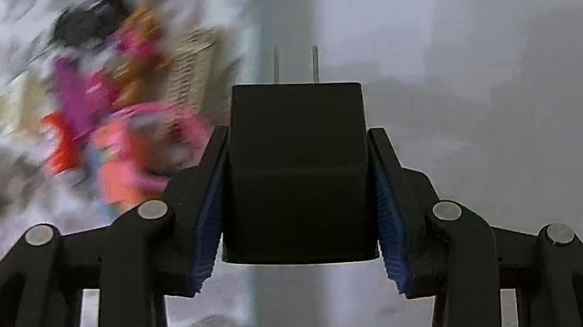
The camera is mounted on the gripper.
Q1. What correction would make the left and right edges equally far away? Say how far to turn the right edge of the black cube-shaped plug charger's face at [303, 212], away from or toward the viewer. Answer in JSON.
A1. {"turn": "none", "degrees": 0}

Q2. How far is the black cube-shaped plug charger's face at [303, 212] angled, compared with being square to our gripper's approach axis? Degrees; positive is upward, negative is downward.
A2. 28

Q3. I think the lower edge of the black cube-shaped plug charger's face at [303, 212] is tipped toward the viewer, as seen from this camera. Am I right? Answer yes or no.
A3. no

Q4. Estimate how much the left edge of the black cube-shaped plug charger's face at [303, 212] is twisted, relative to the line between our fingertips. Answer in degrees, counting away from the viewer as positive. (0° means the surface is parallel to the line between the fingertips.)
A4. 1

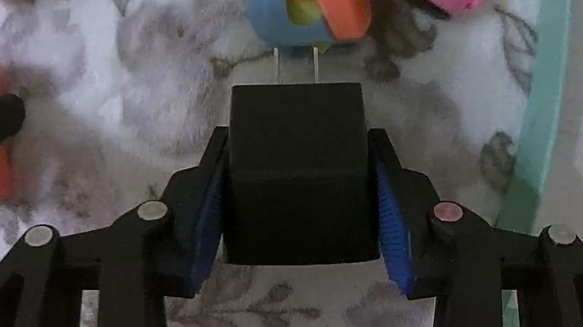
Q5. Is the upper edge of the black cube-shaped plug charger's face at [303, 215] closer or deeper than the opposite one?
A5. closer

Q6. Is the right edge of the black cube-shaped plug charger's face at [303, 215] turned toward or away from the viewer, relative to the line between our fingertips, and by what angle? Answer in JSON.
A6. {"direction": "none", "degrees": 0}

